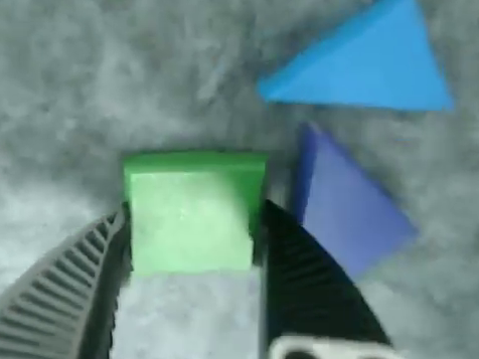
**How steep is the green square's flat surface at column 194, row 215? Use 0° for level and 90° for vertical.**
3°

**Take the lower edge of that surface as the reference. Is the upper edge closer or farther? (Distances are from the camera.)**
closer

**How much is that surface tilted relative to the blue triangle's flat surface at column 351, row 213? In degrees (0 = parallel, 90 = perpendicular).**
2°

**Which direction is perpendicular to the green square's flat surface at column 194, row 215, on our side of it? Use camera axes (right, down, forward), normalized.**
(0.19, 0.51, -0.84)

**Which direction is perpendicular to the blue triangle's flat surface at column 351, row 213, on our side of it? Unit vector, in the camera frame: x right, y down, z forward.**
(0.22, 0.51, -0.83)

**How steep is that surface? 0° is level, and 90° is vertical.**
3°

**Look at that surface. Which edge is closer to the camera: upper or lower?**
the upper edge

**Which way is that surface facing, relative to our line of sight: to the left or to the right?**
to the right

